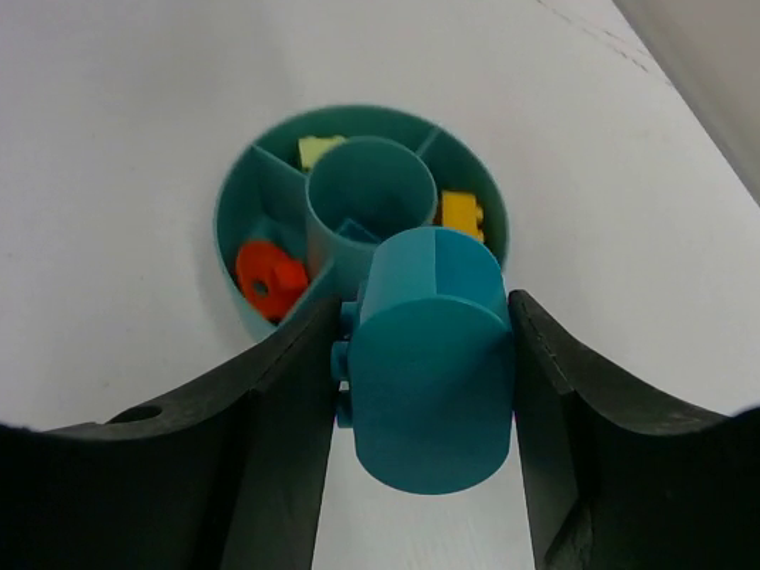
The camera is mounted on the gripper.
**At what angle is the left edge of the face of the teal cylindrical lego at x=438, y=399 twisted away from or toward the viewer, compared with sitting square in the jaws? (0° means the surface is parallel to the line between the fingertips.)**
toward by 4°

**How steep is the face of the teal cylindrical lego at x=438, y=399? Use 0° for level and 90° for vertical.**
52°

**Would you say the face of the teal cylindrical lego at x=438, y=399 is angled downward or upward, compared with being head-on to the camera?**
down

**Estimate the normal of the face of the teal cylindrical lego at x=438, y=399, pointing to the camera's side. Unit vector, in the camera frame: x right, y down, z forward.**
(-0.04, 0.47, -0.88)

